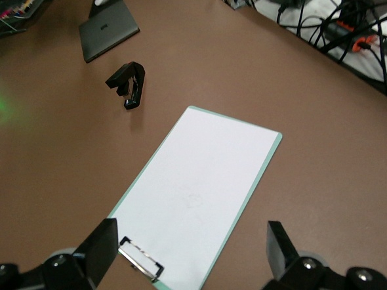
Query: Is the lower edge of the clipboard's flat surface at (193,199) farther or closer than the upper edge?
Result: Closer
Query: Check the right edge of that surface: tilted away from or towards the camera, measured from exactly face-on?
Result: Towards
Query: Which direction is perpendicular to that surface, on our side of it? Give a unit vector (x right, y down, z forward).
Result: [-0.38, -0.52, -0.76]
